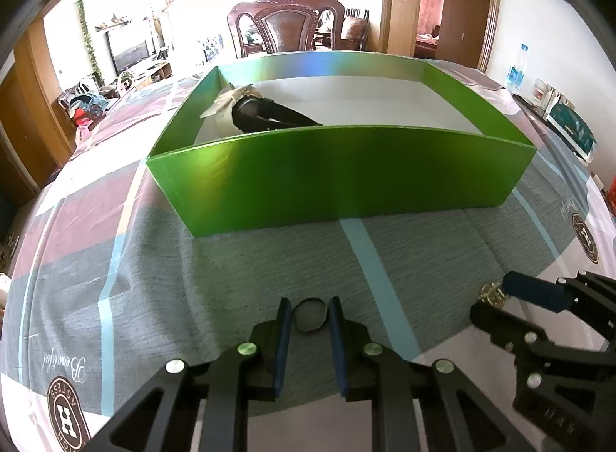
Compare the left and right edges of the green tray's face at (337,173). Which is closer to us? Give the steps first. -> Normal (right, down, forward): [0.12, 0.79, -0.60]
Result: Left
